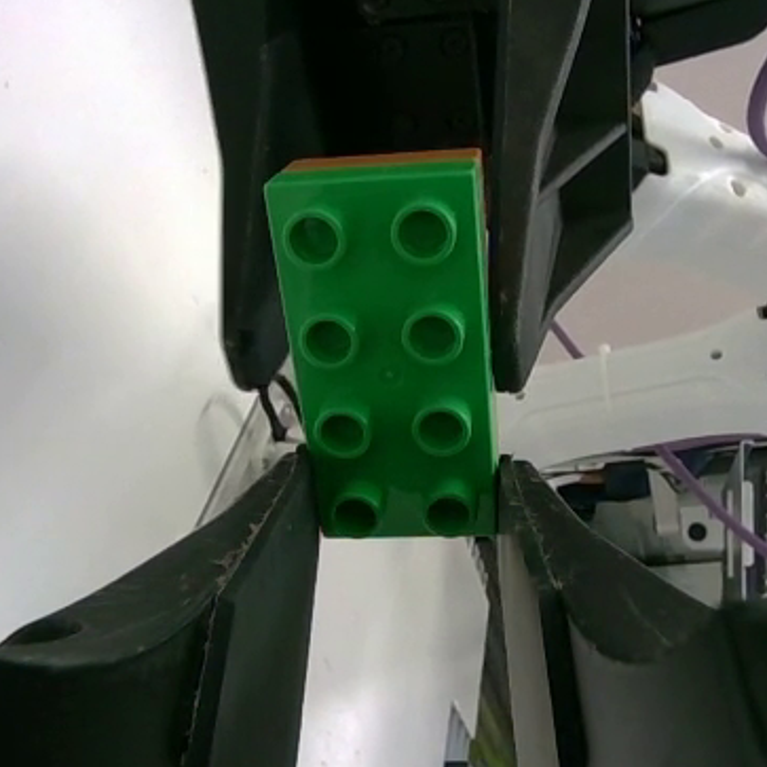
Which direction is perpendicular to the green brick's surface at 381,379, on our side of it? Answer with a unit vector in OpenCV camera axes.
x=-0.11, y=0.36, z=-0.93
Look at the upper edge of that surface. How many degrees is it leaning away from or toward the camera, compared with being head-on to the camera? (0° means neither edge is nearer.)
toward by 21 degrees
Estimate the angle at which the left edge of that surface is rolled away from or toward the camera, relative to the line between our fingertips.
away by 2 degrees
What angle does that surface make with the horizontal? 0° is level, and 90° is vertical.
81 degrees
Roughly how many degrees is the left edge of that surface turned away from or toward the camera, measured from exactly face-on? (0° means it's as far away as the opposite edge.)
away by 7 degrees
